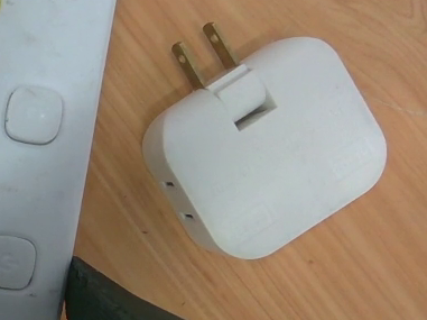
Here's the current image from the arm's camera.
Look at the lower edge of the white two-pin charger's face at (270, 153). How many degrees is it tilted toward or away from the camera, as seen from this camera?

4° toward

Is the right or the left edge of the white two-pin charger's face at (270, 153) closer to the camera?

left

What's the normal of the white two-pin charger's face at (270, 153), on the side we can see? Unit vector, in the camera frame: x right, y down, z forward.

x=0.49, y=-0.05, z=-0.87

